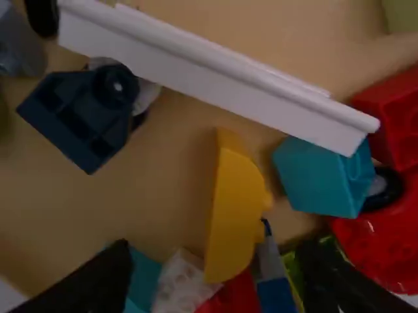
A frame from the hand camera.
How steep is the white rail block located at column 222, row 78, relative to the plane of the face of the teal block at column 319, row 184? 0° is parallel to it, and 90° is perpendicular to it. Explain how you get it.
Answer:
Ends: left column 56, row 9; right column 370, row 141
Axis, right to left (right, down, forward): [-0.93, -0.35, -0.12]
Other normal: [-0.65, 0.47, -0.60]
Result: 31°
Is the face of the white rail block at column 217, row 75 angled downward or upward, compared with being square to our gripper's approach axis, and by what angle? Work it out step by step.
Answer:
Normal (right, down, forward): [-0.08, 0.50, -0.86]
Fingers: [0.02, -0.43, 0.90]
Result: downward by 5°
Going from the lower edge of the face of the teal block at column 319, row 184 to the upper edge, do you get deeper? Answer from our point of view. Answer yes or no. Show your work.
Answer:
Normal (right, down, forward): [-0.65, 0.47, -0.60]
Result: no
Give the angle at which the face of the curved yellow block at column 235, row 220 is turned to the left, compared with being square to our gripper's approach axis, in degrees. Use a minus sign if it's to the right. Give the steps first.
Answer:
Normal (right, down, forward): [-0.01, 0.35, -0.94]
Fingers: [0.02, -0.43, 0.90]
Result: -1
